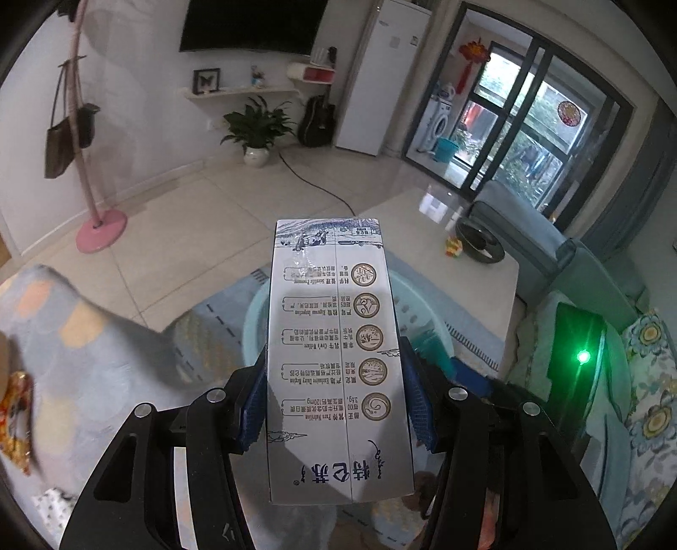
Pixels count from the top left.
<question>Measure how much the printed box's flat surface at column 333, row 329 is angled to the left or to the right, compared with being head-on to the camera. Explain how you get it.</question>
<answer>Normal (right, down, forward): [0.10, -0.47, -0.88]
Result: to the right by 5°</answer>
